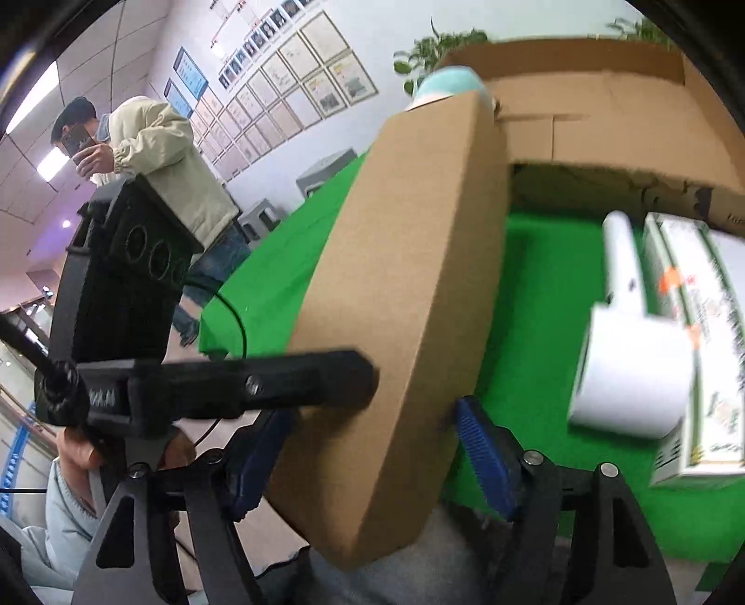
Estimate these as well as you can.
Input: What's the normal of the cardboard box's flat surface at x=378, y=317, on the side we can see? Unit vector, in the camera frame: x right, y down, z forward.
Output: x=-0.57, y=-0.41, z=-0.71
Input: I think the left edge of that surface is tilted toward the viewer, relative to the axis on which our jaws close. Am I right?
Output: no
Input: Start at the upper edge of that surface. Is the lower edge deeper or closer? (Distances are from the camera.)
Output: closer
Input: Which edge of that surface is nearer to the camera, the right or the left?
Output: right
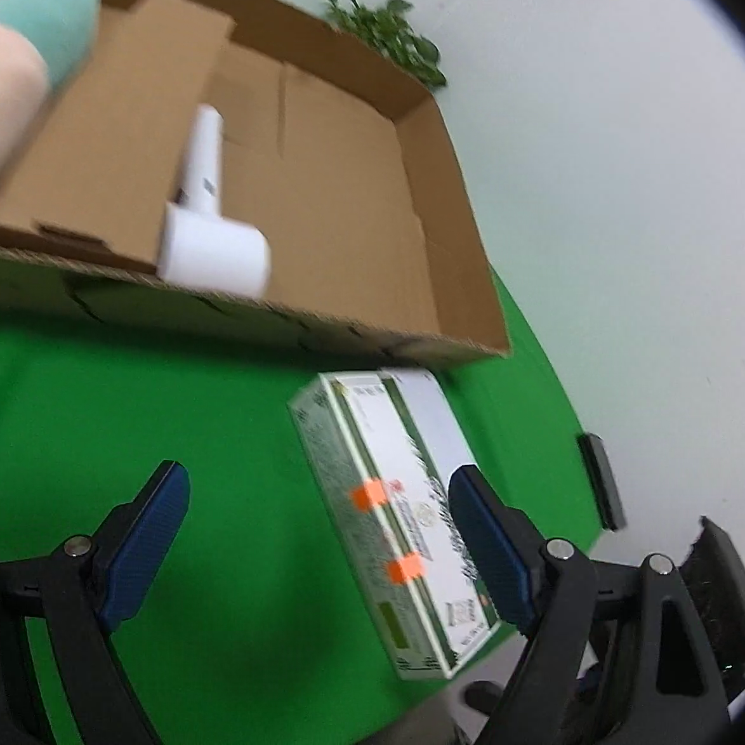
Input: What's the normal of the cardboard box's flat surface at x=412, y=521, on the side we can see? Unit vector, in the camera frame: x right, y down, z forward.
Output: x=0.62, y=-0.52, z=-0.58
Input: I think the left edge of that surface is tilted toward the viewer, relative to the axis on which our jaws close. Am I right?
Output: yes
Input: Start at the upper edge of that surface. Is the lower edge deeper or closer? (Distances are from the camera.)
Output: closer
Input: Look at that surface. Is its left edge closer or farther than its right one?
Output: closer
